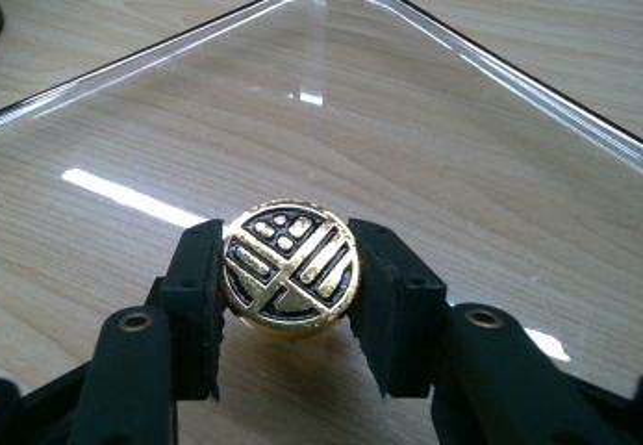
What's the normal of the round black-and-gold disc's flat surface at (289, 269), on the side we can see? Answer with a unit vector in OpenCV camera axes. (0.07, -0.45, -0.89)
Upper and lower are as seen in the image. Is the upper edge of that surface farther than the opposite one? Yes
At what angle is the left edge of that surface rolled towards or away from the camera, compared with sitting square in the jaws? 6 degrees away
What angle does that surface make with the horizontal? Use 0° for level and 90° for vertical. 7 degrees
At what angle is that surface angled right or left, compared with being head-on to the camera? 0 degrees
